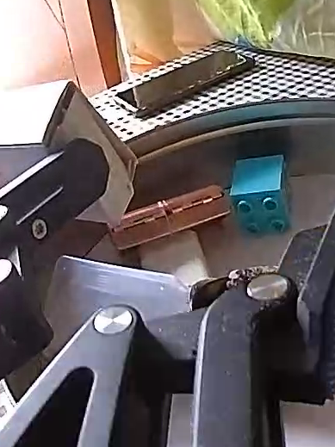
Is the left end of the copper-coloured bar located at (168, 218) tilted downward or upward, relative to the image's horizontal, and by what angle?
20° downward
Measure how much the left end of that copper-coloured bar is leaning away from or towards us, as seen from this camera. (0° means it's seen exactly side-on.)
8° towards us
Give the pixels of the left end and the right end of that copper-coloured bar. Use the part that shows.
(111, 238) and (225, 197)
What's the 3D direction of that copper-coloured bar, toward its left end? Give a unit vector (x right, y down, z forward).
(-0.93, 0.35, -0.13)
